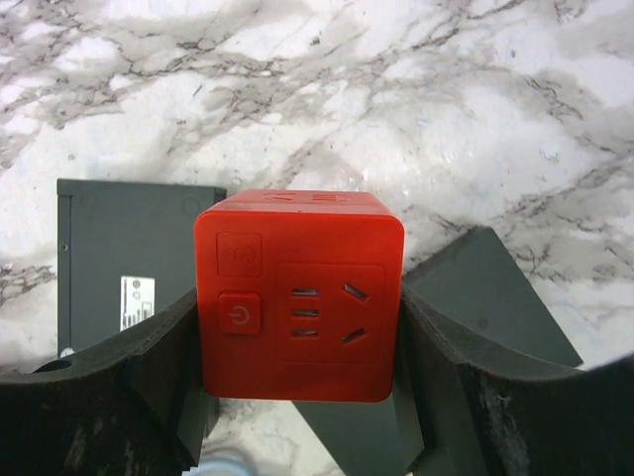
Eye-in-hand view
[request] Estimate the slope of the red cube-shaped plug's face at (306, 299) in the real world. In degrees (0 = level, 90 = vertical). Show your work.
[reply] Normal (right, down, forward): (0.00, 0.24, -0.97)
Up: (-0.05, 0.07, -1.00)
Result: 10 degrees
